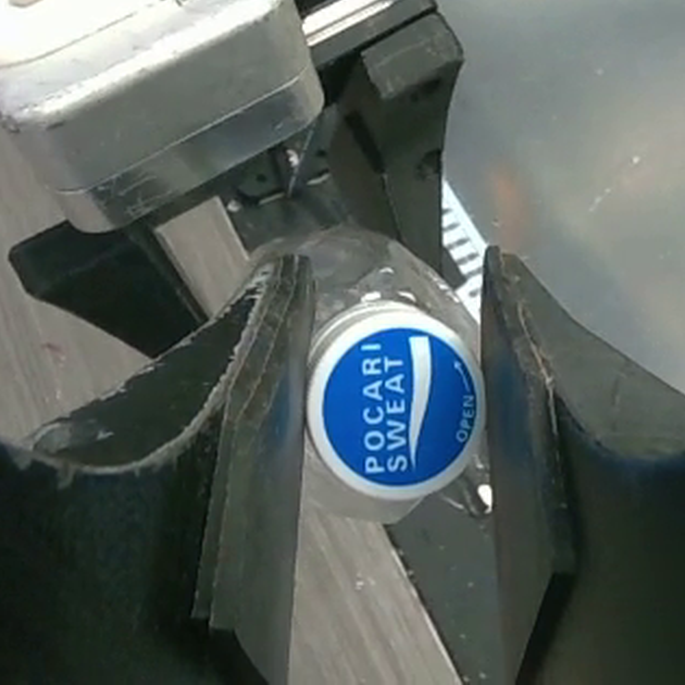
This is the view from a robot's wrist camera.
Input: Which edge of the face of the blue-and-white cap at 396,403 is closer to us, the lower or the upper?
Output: the upper edge
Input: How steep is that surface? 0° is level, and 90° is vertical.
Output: 28°
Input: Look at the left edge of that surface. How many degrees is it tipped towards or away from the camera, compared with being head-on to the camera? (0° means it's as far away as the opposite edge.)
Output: towards the camera by 9°
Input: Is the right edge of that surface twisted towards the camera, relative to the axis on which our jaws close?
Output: no
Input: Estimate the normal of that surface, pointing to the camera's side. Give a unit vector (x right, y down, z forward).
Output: x=0.09, y=0.16, z=-0.98
